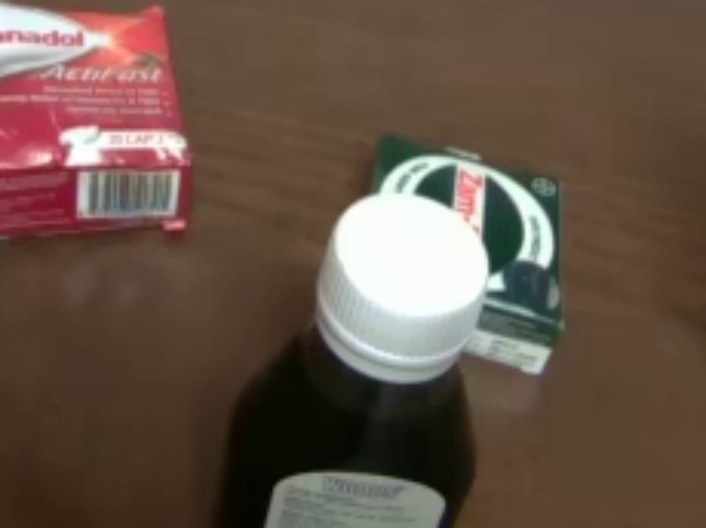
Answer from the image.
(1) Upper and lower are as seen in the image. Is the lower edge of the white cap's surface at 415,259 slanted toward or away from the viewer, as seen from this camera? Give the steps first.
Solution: Normal (right, down, forward): (0.22, -0.61, -0.76)
Result: toward
